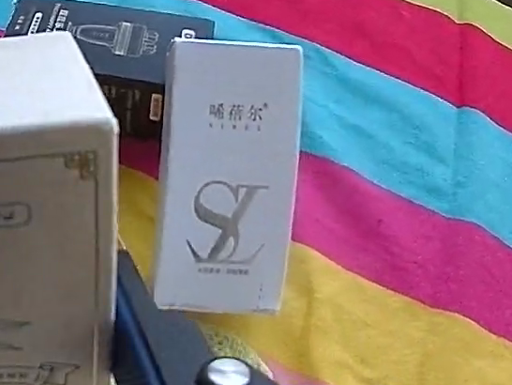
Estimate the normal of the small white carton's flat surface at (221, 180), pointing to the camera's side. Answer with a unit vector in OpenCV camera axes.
x=0.23, y=0.09, z=-0.97
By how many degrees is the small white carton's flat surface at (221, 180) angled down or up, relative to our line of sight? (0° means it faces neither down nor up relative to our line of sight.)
4° down.
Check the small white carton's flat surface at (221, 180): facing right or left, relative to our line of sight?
Right.
